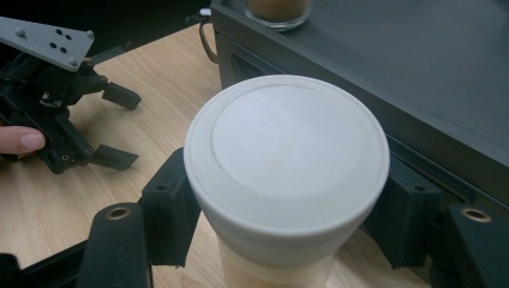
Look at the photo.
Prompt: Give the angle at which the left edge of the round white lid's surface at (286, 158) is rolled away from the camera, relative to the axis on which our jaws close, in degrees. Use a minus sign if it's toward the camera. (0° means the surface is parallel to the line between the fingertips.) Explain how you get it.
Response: Normal (right, down, forward): [-0.02, -0.60, -0.80]
Line between the fingertips: [1.00, 0.01, 0.01]
Result: 1

